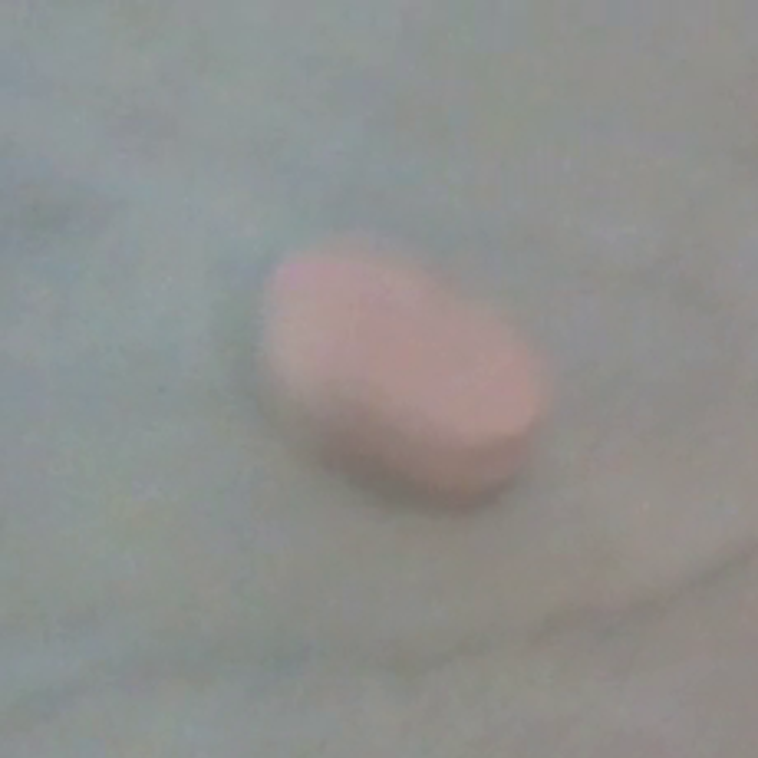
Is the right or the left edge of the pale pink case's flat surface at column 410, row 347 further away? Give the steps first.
Normal (right, down, forward): (0.17, -0.65, -0.74)
Result: right
